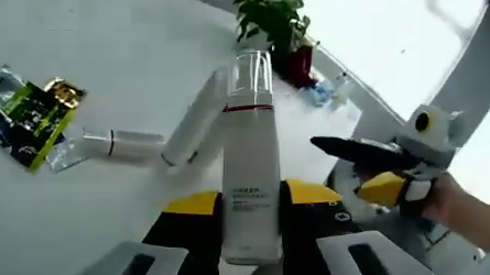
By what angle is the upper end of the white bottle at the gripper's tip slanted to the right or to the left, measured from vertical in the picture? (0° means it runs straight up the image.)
0°
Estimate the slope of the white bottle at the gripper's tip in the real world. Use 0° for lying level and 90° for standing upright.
28°
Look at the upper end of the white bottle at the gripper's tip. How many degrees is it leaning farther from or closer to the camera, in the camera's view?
farther by 14°
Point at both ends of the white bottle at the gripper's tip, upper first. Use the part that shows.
248,51 and 250,264
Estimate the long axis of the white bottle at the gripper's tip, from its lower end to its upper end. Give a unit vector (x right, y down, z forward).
[0.00, -0.96, 0.28]
